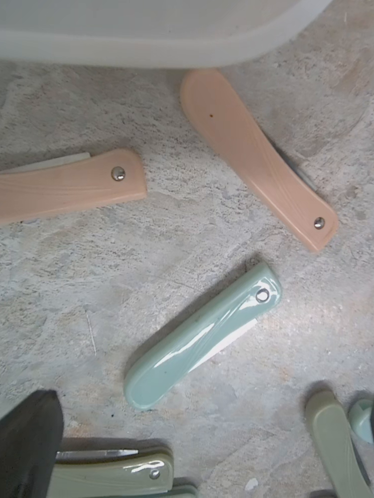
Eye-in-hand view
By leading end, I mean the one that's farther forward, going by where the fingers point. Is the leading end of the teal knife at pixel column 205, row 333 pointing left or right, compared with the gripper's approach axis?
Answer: Right
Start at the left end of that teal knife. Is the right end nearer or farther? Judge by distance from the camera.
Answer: Nearer
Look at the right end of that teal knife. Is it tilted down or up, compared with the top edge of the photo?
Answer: Up
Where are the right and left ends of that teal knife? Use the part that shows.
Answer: column 277, row 277 and column 125, row 396
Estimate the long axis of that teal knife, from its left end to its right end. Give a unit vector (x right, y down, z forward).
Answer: x=0.80, y=-0.58, z=-0.14
